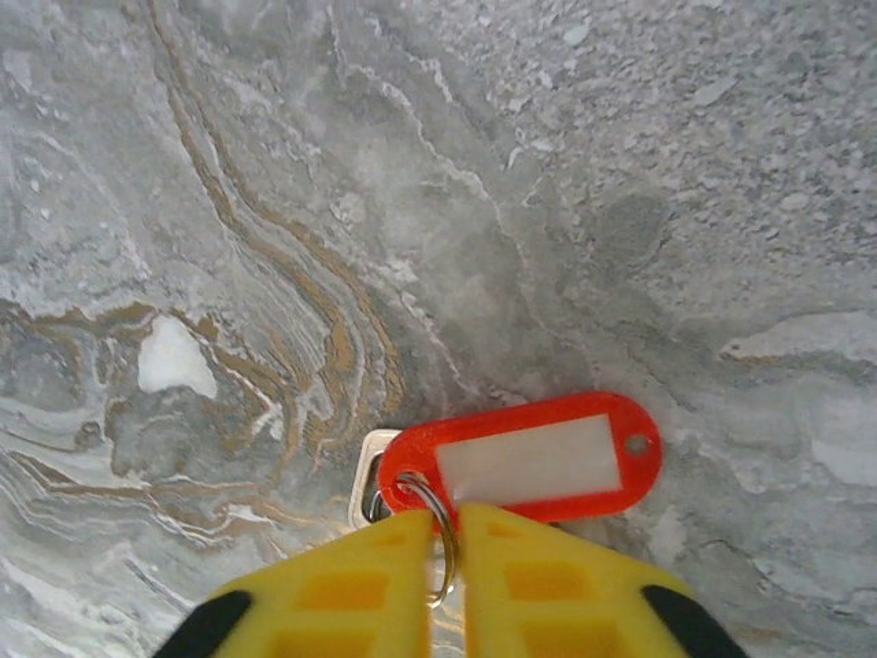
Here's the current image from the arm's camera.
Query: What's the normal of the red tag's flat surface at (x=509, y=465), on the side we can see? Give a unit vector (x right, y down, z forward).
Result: (-0.21, 0.10, -0.97)
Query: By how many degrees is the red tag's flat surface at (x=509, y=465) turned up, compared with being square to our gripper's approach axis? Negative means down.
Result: 19
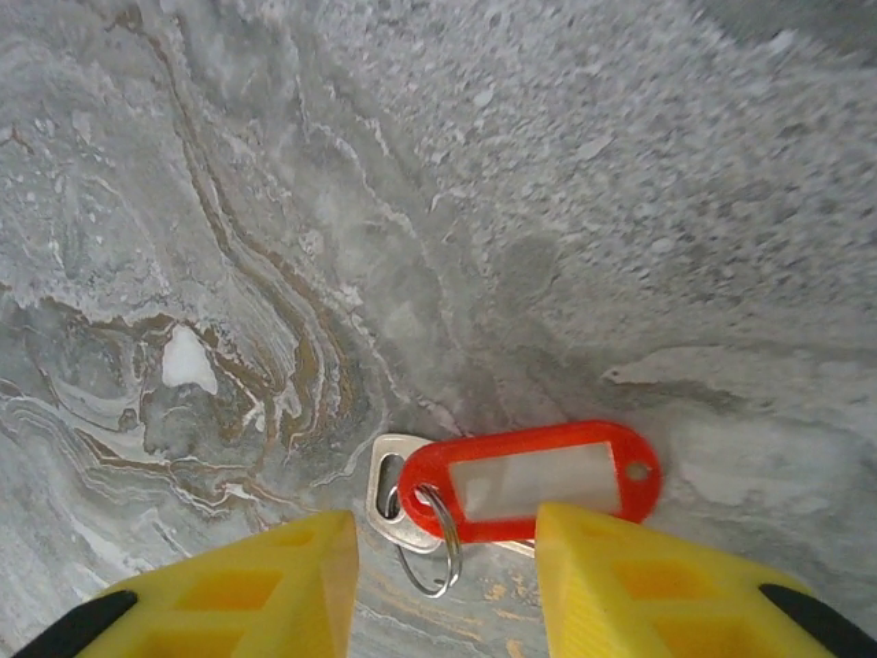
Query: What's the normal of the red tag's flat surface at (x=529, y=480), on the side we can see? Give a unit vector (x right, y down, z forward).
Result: (-0.34, 0.12, -0.93)
